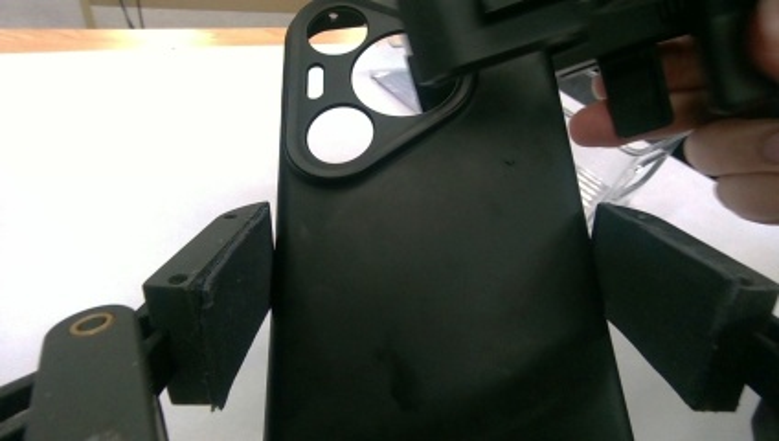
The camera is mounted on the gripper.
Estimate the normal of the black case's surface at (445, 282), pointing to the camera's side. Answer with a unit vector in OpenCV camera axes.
(-0.05, -0.26, -0.96)
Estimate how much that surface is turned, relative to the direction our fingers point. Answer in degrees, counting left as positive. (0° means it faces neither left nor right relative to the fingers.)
3
